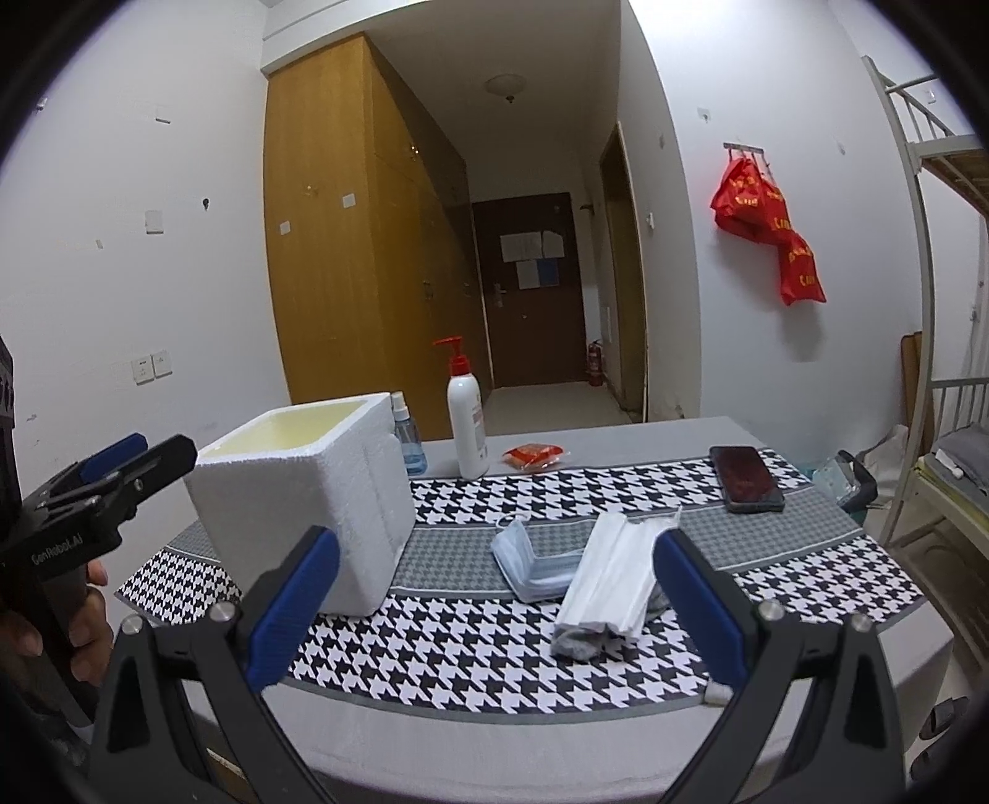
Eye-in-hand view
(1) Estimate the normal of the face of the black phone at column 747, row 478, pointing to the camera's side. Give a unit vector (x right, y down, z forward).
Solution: x=-0.14, y=-0.95, z=-0.27
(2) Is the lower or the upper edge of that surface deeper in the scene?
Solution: the upper edge
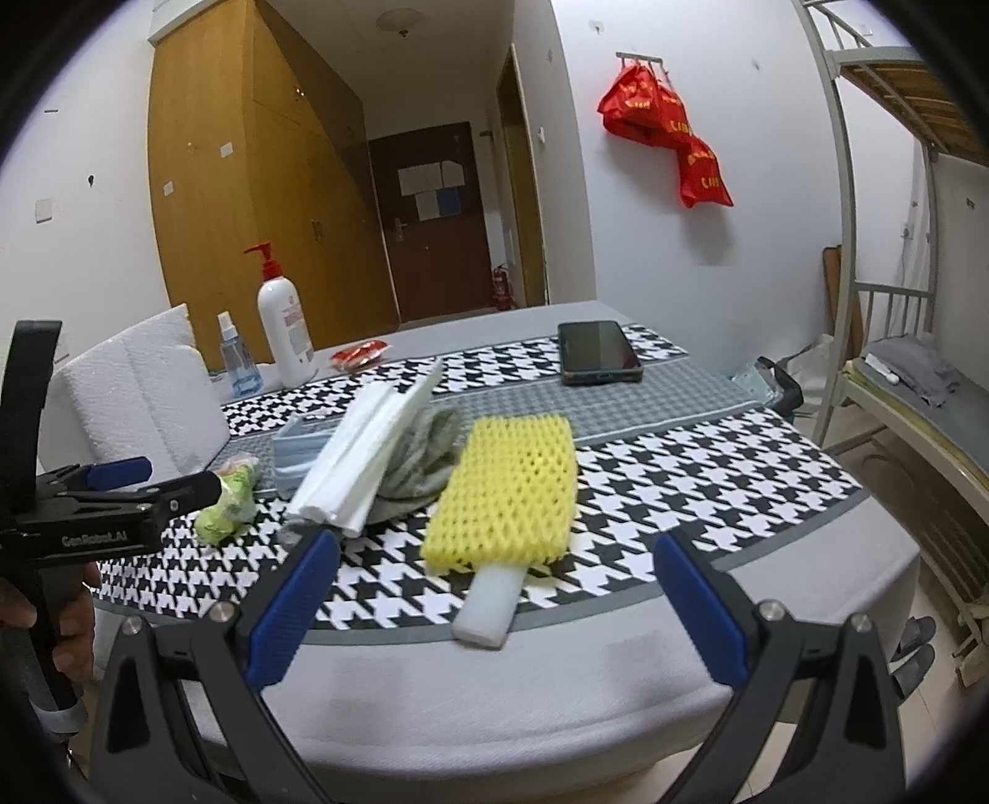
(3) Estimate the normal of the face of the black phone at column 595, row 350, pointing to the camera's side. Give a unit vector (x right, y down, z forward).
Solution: x=-0.15, y=-0.88, z=-0.46
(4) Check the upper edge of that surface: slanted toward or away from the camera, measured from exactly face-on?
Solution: away from the camera
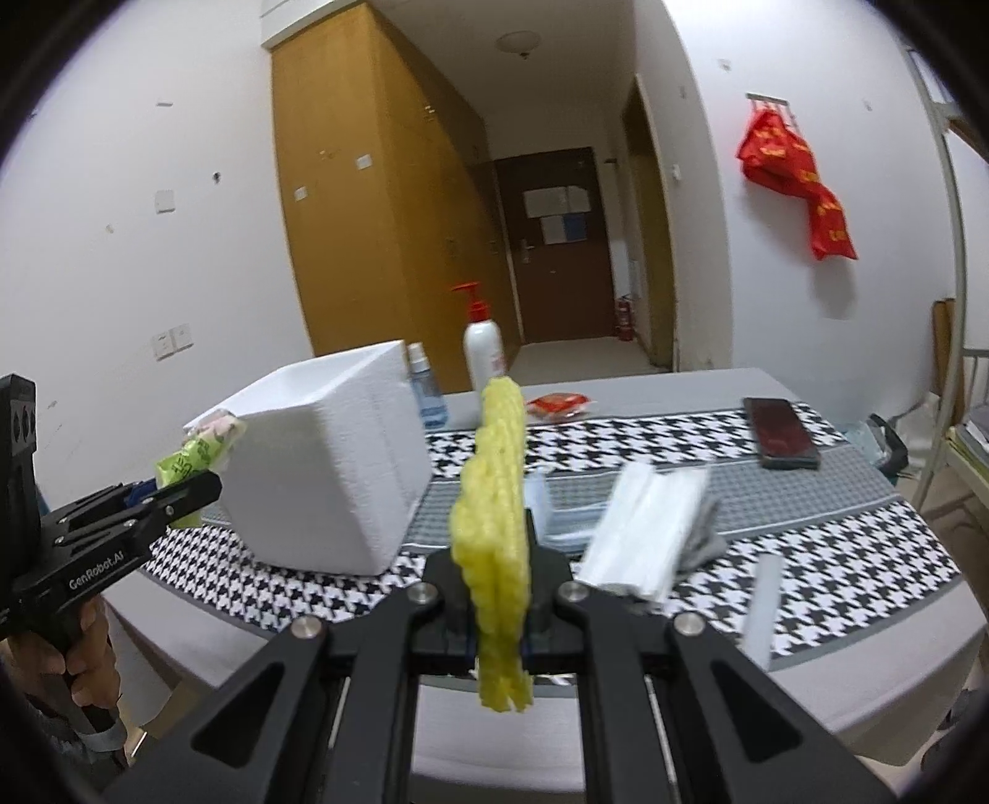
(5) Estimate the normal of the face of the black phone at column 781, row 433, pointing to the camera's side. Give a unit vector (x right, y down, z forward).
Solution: x=-0.18, y=-0.91, z=-0.37
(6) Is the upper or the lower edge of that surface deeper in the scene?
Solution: the upper edge
